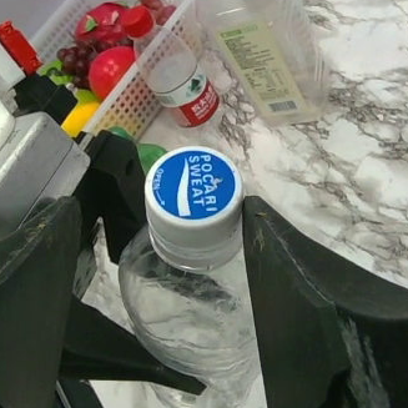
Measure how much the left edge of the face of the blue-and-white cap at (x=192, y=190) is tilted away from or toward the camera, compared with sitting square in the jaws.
3° away
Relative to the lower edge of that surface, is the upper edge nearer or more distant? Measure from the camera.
more distant
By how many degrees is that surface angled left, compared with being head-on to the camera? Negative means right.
3
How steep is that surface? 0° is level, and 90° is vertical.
25°
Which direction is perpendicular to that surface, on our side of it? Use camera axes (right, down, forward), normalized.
(-0.03, -0.52, -0.85)
